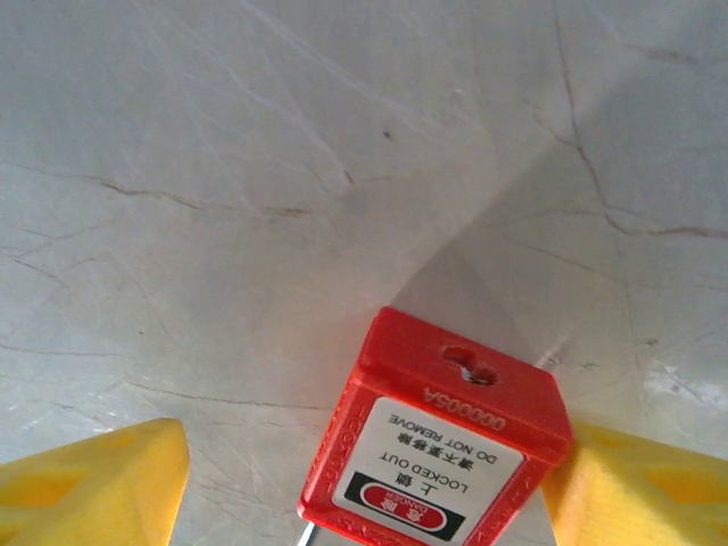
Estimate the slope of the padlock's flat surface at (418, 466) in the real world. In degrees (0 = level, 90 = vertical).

1°

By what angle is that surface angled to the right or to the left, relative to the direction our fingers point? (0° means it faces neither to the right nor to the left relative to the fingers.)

11° left

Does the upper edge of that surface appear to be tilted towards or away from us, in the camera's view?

towards

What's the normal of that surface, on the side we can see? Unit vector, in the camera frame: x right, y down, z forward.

(-0.17, 0.38, -0.91)

